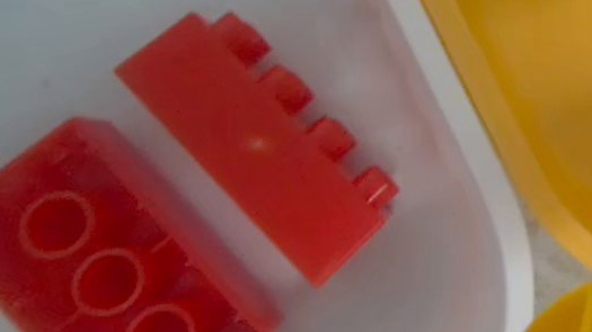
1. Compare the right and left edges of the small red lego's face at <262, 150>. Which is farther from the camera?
left
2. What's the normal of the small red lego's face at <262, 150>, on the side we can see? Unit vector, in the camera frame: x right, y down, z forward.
[-0.18, 0.01, -0.98]
